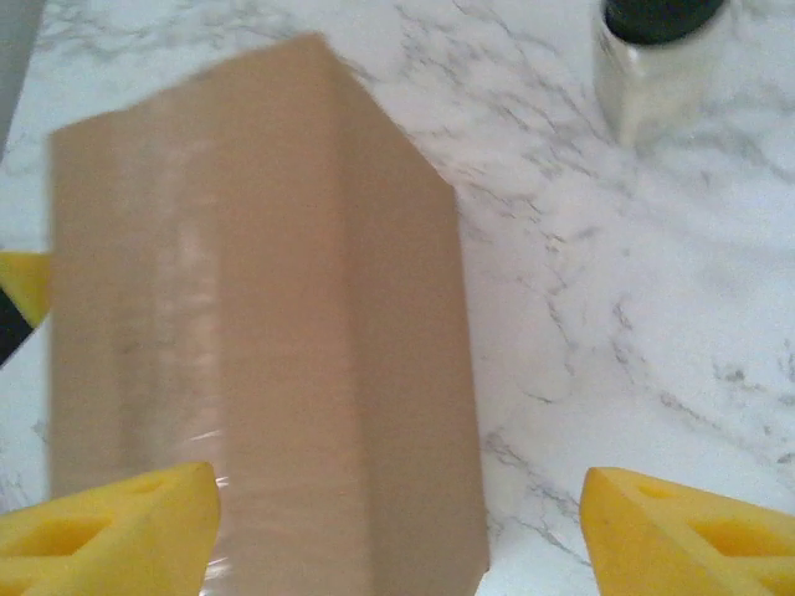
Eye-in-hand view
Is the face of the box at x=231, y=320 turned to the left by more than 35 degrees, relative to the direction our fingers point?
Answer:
no
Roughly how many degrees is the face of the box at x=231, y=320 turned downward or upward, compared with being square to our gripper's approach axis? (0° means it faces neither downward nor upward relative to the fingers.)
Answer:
up by 30 degrees
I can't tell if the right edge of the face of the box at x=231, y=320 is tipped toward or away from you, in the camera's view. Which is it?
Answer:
toward
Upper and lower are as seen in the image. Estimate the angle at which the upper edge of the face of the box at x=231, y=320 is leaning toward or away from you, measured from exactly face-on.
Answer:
away by 4 degrees
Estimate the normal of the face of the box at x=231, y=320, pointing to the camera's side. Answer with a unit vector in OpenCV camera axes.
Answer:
(-0.38, -0.09, -0.92)
